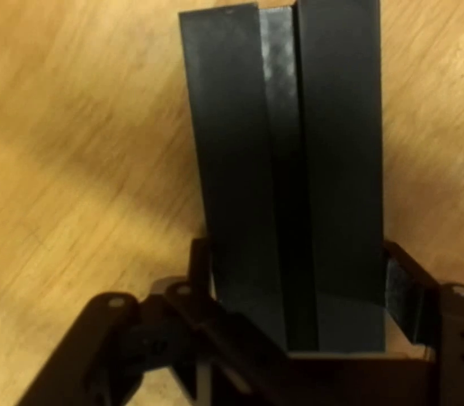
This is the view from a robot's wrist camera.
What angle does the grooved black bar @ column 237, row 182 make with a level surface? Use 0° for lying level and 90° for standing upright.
3 degrees.
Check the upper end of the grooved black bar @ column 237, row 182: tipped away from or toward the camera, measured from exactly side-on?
Toward.
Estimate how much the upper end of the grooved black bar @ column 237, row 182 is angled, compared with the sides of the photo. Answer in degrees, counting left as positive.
5
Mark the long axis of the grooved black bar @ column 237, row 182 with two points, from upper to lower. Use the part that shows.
column 221, row 7 and column 253, row 350
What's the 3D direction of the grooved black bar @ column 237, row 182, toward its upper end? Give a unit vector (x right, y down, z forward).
[-0.09, -0.95, -0.31]
